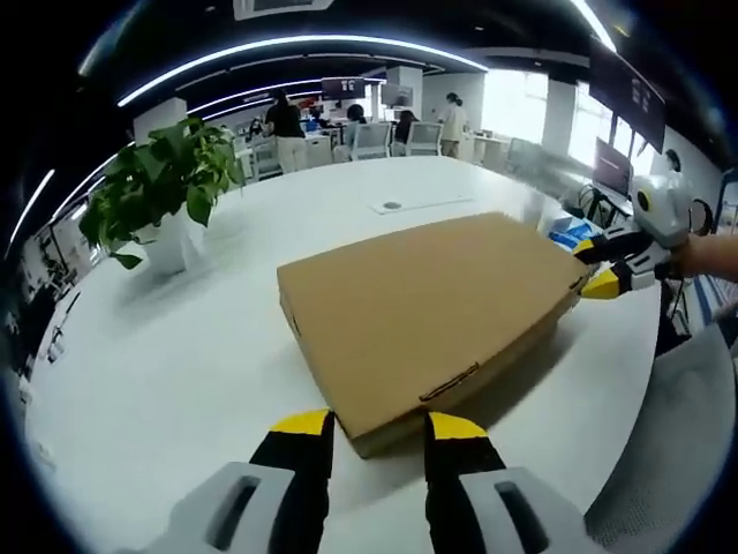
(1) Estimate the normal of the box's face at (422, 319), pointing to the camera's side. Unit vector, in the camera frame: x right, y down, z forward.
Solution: (-0.04, -0.78, -0.62)
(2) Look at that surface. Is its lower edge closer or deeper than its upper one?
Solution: closer
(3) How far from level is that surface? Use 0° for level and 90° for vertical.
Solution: 1°
